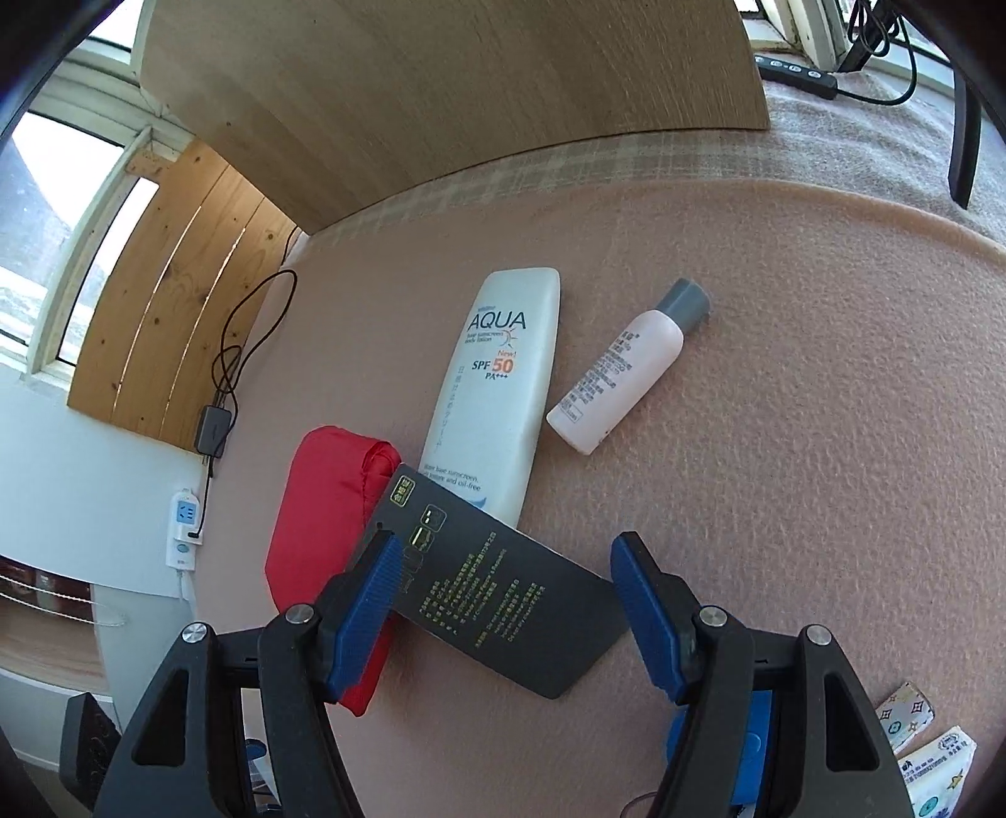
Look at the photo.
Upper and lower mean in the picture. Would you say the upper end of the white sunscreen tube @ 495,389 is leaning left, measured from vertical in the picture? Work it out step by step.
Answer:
Ends: upper 526,262; lower 466,518
Result: no
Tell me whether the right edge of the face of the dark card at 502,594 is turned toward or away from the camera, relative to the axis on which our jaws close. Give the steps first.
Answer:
Normal (right, down, forward): (-0.18, -0.22, -0.96)
Line between the fingertips: (1.00, 0.00, 0.00)
Result: toward the camera
